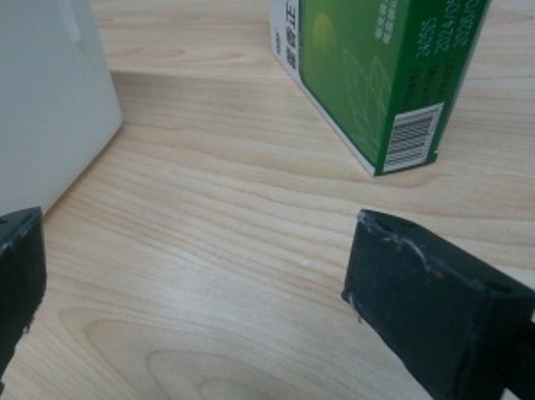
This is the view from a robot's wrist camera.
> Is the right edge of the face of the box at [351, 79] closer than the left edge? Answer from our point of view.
Yes.
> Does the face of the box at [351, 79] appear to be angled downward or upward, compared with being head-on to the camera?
Down.
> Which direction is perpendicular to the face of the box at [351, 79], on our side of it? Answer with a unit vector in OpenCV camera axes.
[-0.94, 0.26, -0.20]
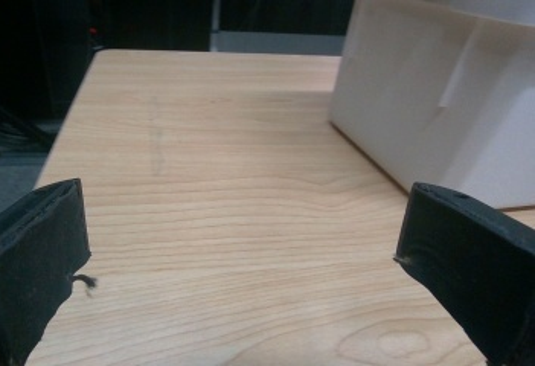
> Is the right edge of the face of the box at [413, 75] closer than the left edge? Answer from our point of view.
Yes.
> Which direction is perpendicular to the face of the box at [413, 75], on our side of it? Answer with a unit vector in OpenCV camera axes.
[-0.94, 0.11, -0.34]
